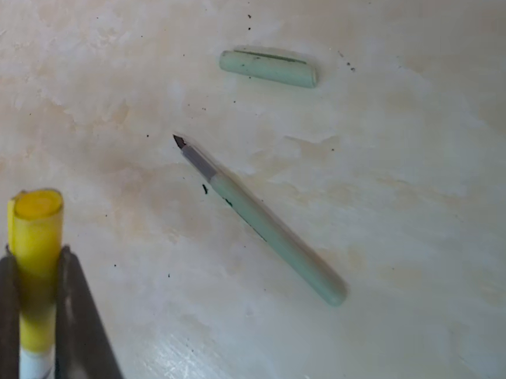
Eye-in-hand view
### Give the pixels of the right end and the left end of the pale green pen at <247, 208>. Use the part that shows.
<342, 301> and <173, 136>

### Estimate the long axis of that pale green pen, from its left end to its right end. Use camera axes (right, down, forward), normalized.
x=0.71, y=0.65, z=-0.27

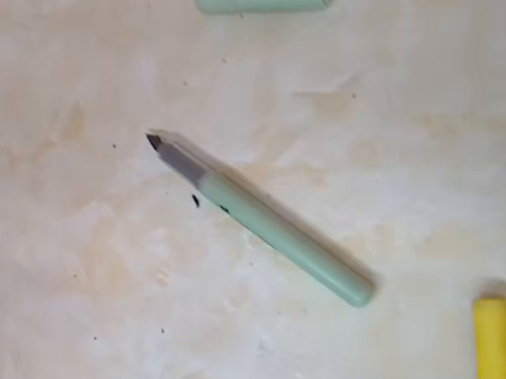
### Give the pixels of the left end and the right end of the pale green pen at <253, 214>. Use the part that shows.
<146, 136> and <370, 299>

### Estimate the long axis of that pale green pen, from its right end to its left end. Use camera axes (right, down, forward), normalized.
x=-0.77, y=-0.52, z=0.38

